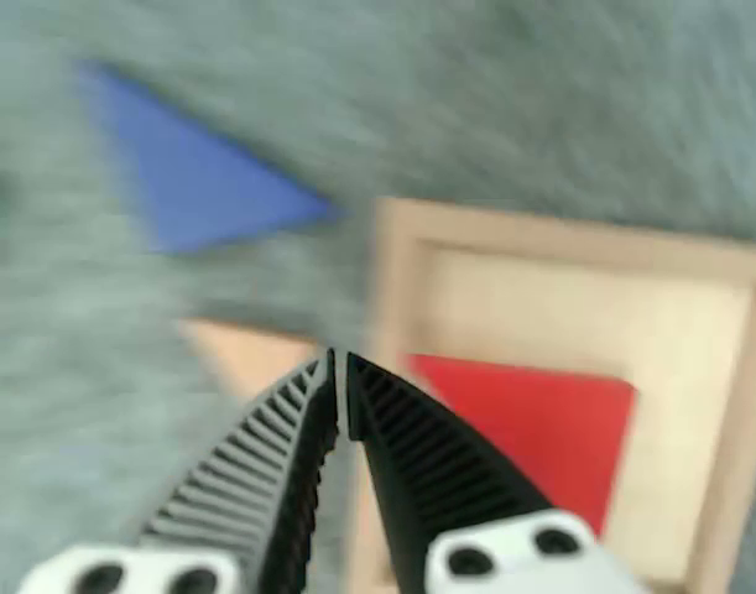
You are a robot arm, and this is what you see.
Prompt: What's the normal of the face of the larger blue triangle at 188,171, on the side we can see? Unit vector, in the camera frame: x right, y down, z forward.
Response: (-0.02, 0.23, -0.97)

